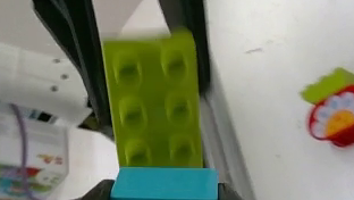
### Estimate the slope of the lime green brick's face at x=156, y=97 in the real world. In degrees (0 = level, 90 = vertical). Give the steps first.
Normal (right, down, forward): (0.07, 0.22, -0.97)
Up: (-0.80, -0.26, -0.53)
Result: 66 degrees

